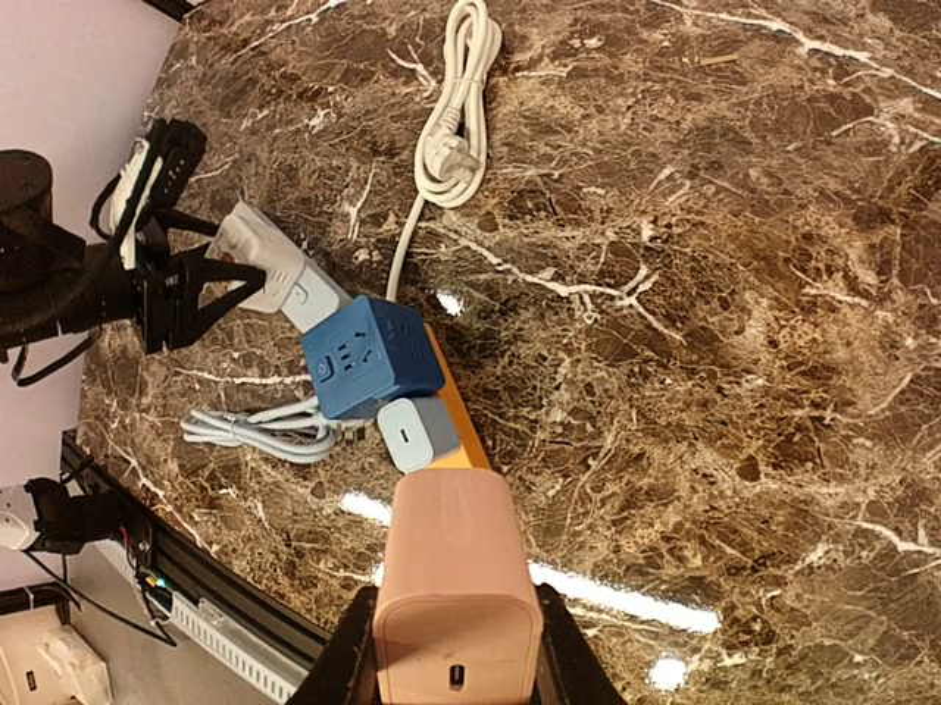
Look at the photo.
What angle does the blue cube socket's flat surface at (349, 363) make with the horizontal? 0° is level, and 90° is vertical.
3°
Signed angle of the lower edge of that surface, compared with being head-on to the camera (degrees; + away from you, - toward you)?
-4
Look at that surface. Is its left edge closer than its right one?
no
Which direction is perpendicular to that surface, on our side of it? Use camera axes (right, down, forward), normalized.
[-0.42, -0.08, -0.90]
